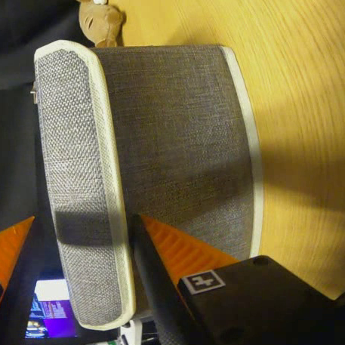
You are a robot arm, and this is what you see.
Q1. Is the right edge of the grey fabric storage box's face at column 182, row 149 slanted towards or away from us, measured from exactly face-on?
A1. away

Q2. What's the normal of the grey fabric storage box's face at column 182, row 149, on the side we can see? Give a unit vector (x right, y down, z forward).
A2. x=0.55, y=0.06, z=-0.83

